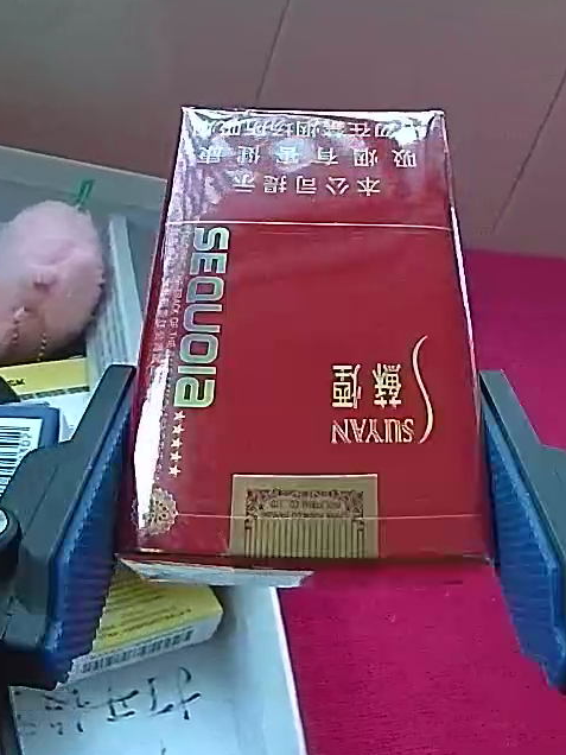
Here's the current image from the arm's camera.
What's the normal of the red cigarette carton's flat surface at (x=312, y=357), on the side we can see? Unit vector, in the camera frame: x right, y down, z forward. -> (-0.05, -0.39, -0.92)
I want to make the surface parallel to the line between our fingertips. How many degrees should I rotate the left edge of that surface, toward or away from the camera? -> turn it toward the camera by 2°
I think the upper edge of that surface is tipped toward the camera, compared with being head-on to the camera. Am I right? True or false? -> false
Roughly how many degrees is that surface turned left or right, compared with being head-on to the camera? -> left by 1°
